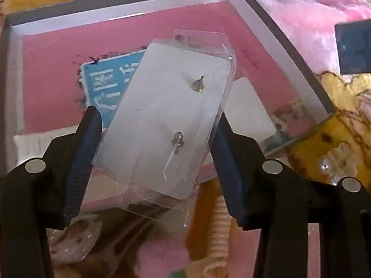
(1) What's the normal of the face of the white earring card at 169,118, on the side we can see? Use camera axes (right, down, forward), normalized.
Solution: (0.09, -0.29, -0.95)
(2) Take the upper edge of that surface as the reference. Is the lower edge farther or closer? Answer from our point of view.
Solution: closer
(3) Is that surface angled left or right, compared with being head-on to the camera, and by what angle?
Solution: right by 2 degrees
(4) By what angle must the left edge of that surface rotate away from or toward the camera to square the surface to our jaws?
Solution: turn it toward the camera by 2 degrees
